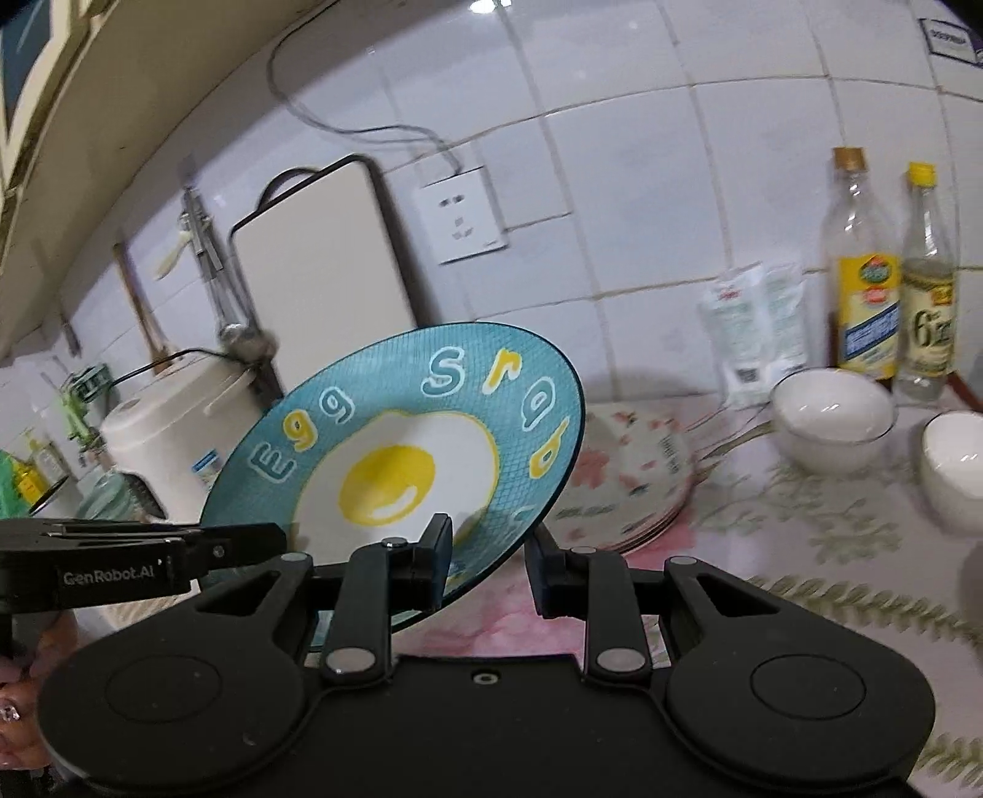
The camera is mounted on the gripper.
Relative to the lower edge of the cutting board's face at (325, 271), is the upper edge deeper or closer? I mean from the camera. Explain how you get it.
Normal (right, down, forward): [-0.35, 0.41, -0.85]
Result: closer
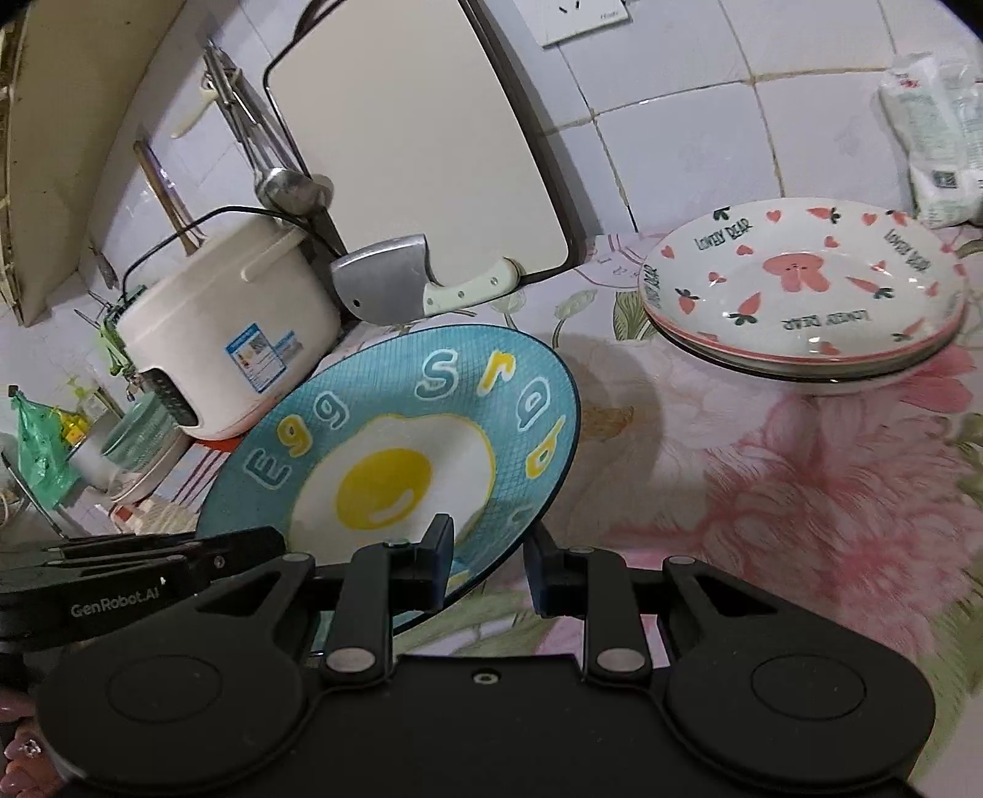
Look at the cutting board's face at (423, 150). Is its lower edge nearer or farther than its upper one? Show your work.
Normal (right, down, forward): [-0.45, 0.56, -0.70]
Result: farther
